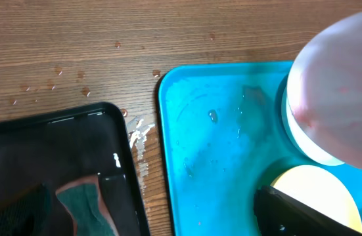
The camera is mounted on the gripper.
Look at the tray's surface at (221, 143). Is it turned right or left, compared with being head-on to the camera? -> Right
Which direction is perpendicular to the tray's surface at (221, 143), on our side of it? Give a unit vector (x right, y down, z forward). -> [0.37, -0.10, -0.93]
